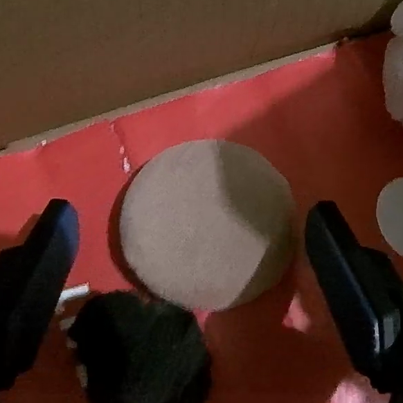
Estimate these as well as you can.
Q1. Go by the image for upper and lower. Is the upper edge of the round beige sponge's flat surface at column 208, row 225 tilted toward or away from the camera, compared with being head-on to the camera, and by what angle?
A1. 9 deg away from the camera

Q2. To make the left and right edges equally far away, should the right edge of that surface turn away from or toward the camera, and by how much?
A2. turn it 8 deg toward the camera

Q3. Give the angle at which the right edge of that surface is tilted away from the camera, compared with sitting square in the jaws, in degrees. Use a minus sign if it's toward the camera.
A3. 5

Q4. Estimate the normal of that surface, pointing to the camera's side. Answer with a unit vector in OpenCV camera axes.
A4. (0.12, -0.22, -0.97)

